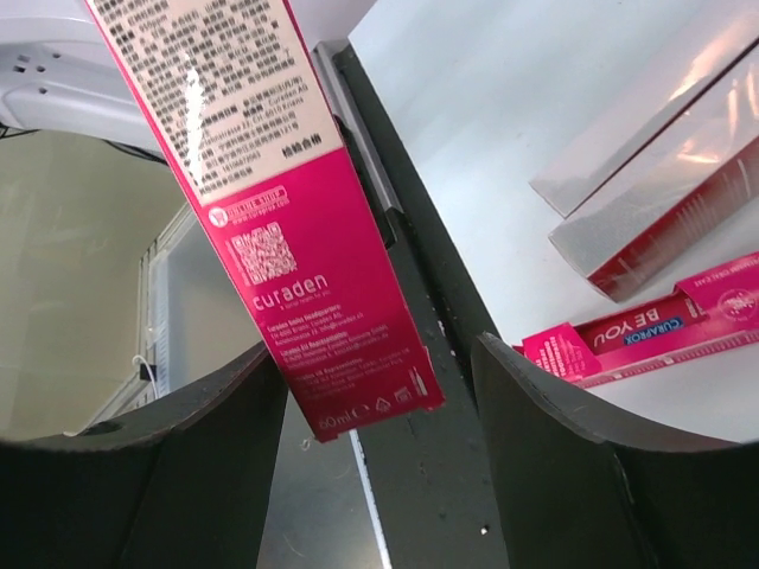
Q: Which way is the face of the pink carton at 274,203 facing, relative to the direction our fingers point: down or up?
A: up
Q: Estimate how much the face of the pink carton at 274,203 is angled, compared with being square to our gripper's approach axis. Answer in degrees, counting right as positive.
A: 6
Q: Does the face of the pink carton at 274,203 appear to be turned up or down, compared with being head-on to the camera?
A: down
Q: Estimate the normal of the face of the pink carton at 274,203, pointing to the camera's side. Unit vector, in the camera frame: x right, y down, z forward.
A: [0.08, 0.35, -0.93]
